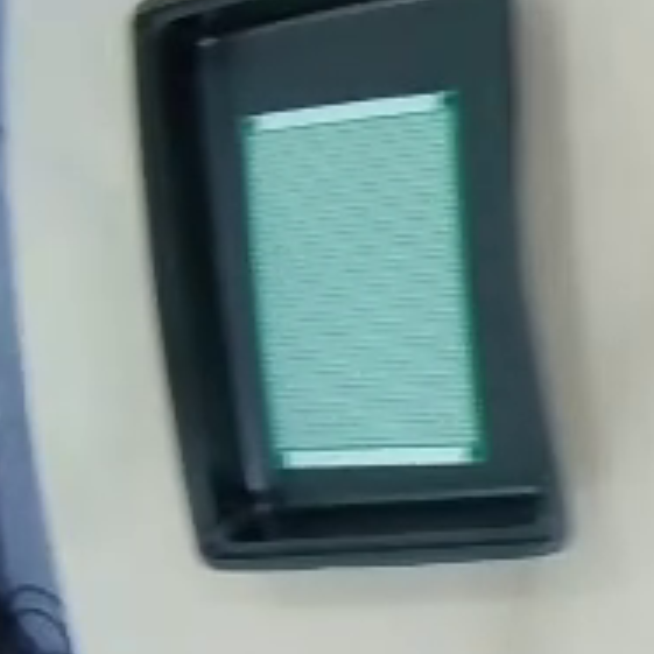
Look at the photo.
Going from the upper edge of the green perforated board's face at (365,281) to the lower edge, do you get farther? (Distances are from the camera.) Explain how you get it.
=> Normal (right, down, forward): x=-0.47, y=0.17, z=-0.86
Result: yes
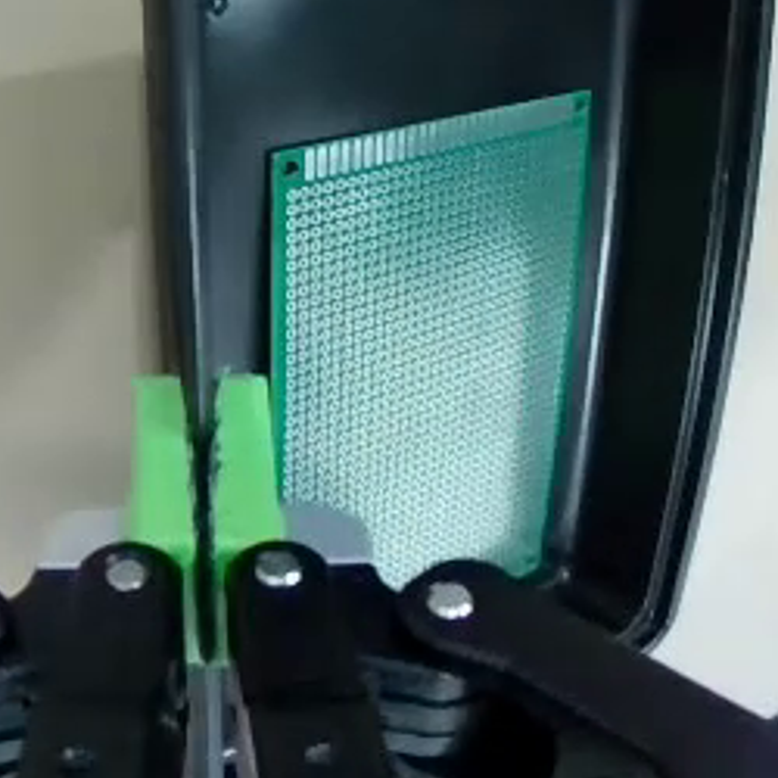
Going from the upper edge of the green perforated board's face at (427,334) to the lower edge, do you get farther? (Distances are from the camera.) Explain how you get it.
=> Normal (right, down, forward): x=0.56, y=0.40, z=-0.72
Result: yes
